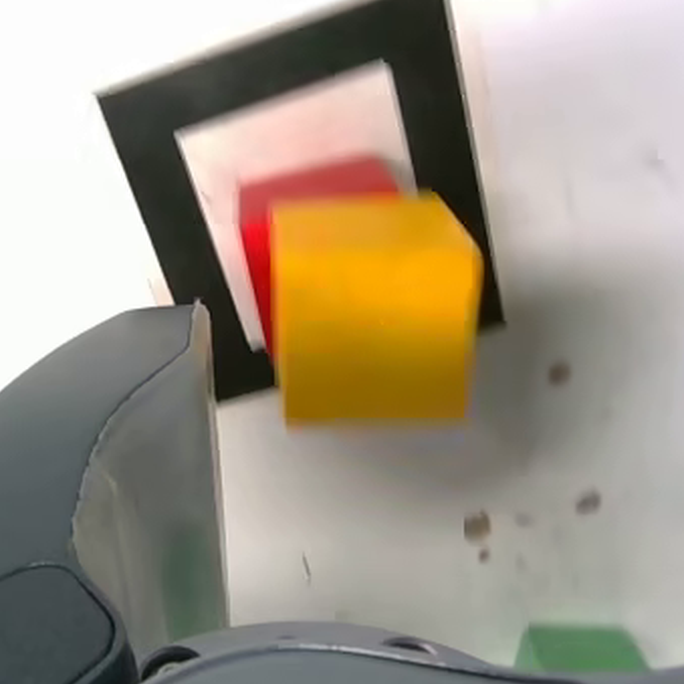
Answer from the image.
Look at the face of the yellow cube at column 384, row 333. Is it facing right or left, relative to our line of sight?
Right

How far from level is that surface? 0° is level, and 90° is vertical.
5 degrees

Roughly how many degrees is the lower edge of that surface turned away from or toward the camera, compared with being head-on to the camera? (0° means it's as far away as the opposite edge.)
Away from the camera by 20 degrees

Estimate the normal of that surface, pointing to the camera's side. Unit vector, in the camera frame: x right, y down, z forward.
[0.11, 0.35, -0.93]

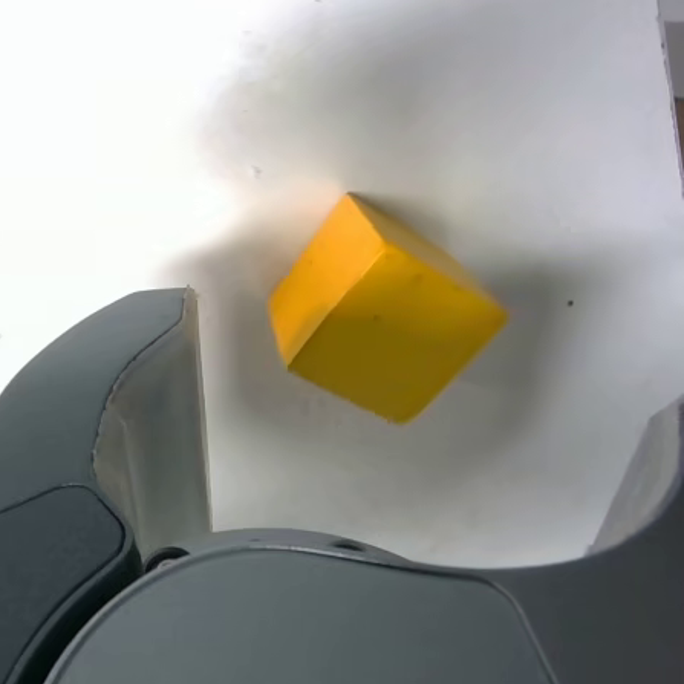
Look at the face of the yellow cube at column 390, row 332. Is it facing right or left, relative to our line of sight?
Right

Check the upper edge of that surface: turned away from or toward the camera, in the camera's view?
Toward the camera

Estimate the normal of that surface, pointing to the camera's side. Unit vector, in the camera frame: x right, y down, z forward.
[0.22, 0.51, -0.83]

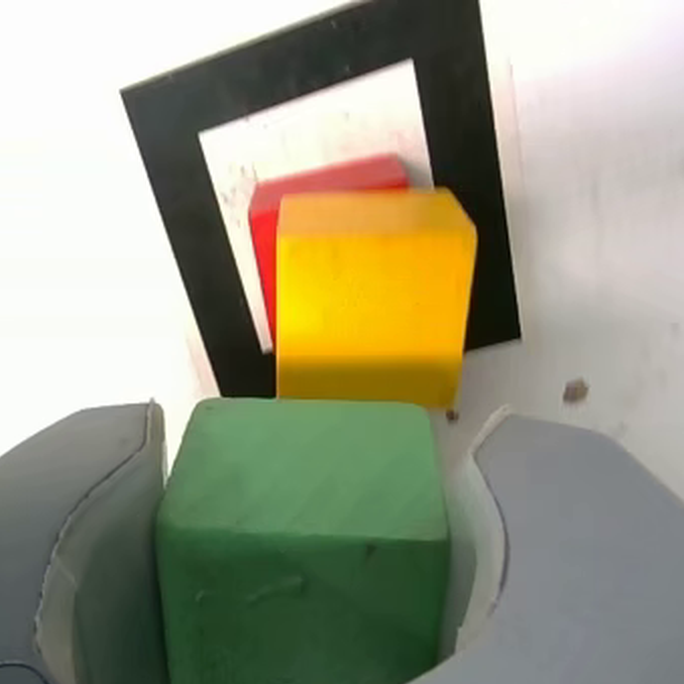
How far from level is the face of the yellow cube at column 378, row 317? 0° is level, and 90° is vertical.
4 degrees

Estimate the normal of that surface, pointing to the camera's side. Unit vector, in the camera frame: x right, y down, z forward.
[0.06, 0.30, -0.95]

